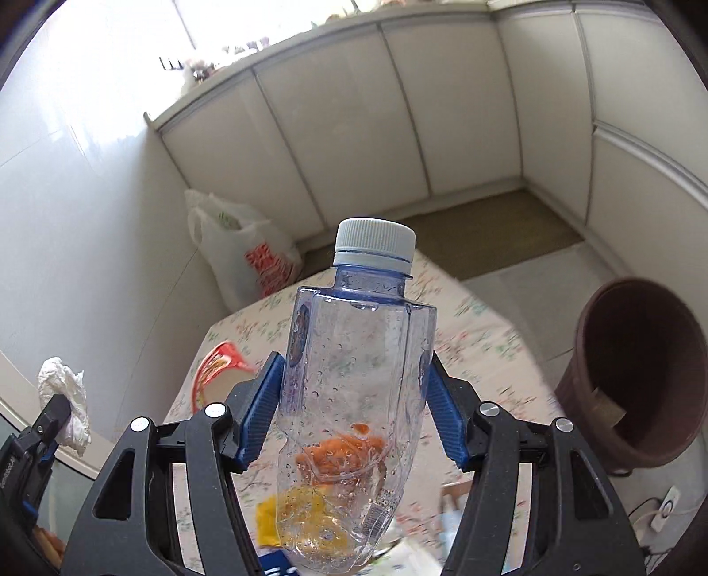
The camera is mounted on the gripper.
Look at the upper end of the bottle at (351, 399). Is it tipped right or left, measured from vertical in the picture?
right
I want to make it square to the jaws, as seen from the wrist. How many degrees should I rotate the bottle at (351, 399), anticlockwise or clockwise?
turn it anticlockwise by 8 degrees
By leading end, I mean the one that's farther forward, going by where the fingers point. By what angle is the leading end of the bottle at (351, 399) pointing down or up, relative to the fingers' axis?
up by 68 degrees
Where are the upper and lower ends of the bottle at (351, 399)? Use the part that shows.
(375, 219) and (323, 572)
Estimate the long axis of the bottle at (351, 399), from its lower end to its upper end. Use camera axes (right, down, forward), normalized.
x=0.14, y=-0.98, z=0.13
